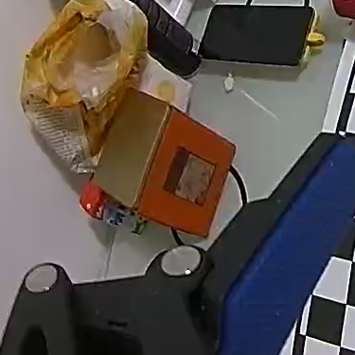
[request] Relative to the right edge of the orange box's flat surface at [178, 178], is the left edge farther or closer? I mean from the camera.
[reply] closer
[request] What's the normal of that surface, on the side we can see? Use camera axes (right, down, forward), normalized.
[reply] (0.65, 0.30, -0.70)
